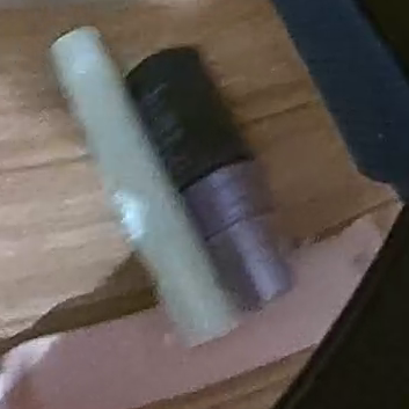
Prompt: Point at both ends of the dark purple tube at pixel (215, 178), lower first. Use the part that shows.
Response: (266, 303) and (161, 50)

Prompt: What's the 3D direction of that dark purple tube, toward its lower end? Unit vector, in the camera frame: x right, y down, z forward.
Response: x=0.37, y=0.90, z=-0.21

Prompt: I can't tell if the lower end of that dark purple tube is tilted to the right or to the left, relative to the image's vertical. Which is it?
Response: Right.

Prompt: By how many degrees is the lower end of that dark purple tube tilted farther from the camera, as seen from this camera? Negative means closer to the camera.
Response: -14

